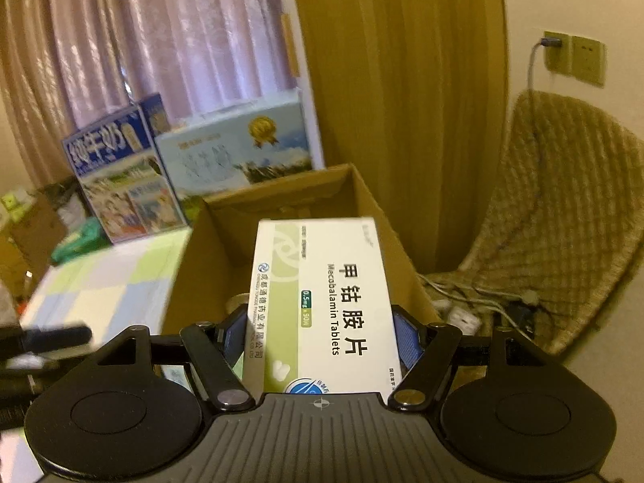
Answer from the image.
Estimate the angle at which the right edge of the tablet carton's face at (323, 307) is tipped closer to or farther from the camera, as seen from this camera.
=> 1 degree closer
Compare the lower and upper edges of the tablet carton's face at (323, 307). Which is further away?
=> upper
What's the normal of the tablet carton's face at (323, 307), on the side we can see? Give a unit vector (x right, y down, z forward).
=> (-0.02, -0.65, -0.76)
